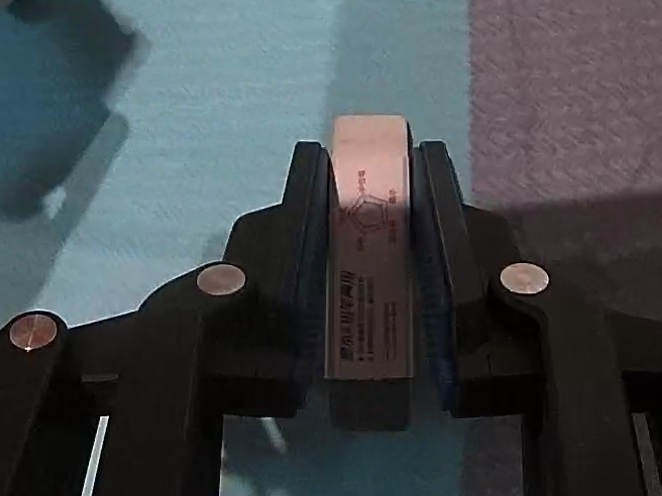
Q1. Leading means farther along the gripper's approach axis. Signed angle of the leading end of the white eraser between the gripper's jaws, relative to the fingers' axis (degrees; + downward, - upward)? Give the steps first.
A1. Ends: upper (367, 115); lower (377, 430)
Axis, lower to upper (right, down, forward): [0.00, -0.97, 0.24]
Fingers: [0.05, -0.61, 0.79]
Result: -38

